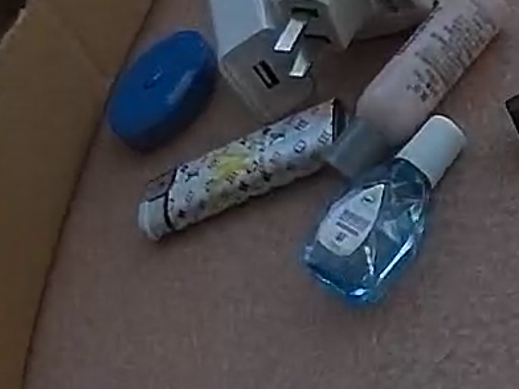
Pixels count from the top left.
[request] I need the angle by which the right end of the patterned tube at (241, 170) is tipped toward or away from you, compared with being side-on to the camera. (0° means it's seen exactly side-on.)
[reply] 28 deg toward
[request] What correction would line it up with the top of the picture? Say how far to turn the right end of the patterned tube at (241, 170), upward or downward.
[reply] turn it 25 deg down
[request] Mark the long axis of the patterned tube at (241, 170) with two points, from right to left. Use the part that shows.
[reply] (348, 122) and (136, 222)
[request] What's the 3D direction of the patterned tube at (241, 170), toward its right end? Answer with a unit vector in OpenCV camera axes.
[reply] x=0.83, y=-0.33, z=-0.45
